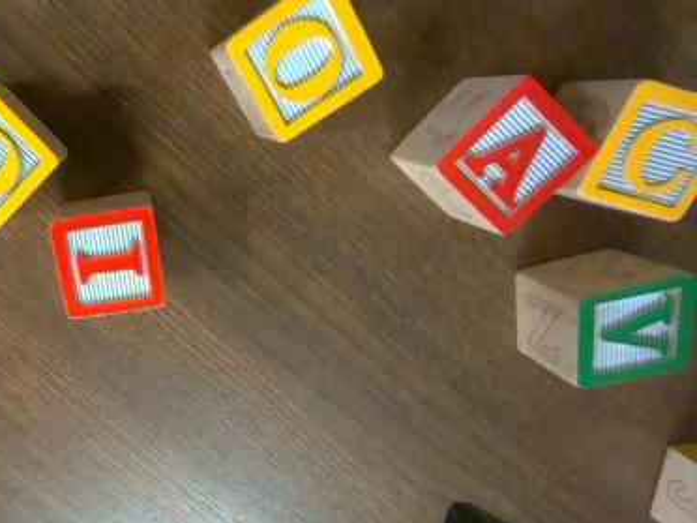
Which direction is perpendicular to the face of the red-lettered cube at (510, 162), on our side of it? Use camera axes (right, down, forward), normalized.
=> (0.30, 0.24, -0.92)
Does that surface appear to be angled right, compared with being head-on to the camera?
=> Yes
